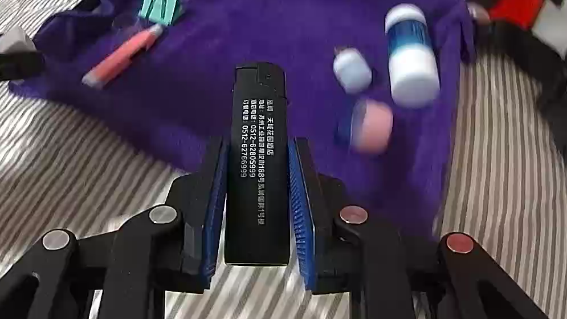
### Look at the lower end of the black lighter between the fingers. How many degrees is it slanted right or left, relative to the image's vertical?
0 deg.

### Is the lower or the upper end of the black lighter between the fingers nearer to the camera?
Lower.

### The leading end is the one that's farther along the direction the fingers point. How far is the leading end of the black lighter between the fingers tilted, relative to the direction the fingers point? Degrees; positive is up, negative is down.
41

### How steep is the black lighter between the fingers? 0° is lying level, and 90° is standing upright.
10 deg.

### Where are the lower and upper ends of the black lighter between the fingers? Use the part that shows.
x=259, y=266 and x=258, y=62

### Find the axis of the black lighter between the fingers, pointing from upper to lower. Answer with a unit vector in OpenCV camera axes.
x=0.03, y=0.95, z=-0.30

